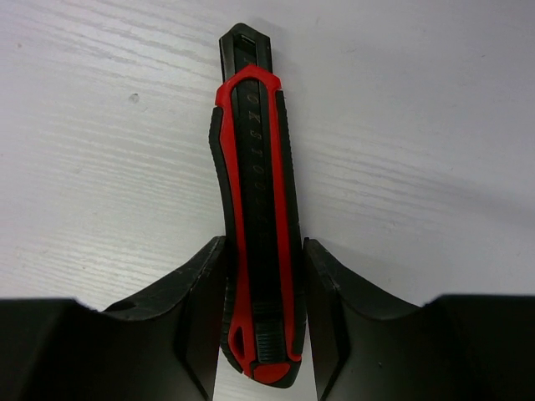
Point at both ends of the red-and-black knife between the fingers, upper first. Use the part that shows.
column 243, row 23 and column 272, row 389

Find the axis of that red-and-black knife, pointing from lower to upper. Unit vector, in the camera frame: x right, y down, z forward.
[-0.08, -0.99, -0.09]

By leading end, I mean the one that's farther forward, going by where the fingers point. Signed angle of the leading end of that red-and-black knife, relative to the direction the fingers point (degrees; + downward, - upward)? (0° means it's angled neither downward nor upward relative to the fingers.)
-46

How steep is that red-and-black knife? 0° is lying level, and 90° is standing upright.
6 deg

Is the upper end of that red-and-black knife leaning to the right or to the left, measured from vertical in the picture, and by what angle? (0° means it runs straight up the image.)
Left by 5 deg

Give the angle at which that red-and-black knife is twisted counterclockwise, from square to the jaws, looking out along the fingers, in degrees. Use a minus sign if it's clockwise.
5

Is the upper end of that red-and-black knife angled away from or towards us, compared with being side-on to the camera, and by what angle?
Towards by 8 deg

